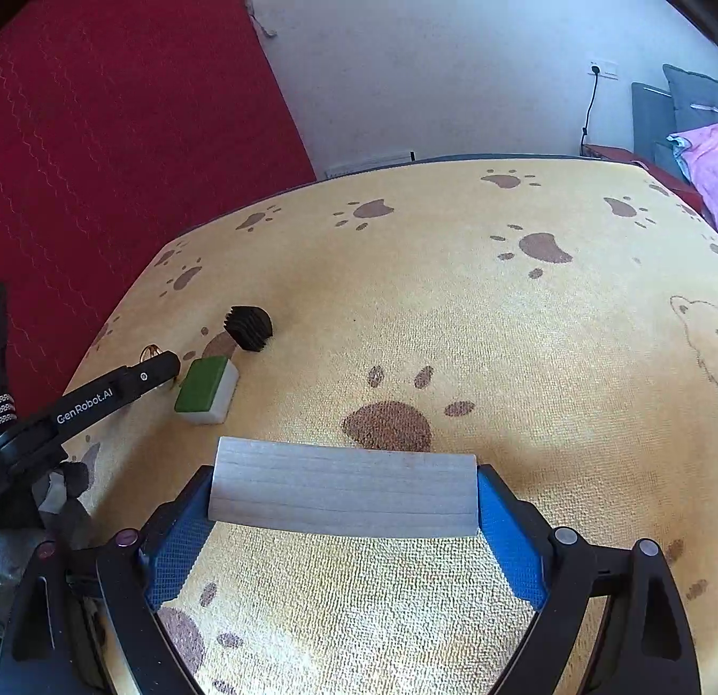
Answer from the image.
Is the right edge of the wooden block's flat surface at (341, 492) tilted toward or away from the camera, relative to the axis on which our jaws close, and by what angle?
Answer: 1 deg away
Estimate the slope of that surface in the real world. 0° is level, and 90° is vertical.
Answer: 22 deg
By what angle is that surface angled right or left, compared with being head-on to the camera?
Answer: 1 deg right
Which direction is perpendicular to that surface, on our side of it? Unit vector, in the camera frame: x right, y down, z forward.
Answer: (0.06, -0.52, -0.85)
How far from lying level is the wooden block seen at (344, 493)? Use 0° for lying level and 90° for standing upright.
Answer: 19 deg
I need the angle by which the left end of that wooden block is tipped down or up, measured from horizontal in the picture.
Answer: 4 deg up
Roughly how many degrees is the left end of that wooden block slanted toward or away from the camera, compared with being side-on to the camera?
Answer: 1 deg toward
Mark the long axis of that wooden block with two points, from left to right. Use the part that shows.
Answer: (211, 477) and (478, 495)
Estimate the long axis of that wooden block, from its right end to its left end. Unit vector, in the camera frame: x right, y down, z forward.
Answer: (-1.00, -0.07, -0.02)
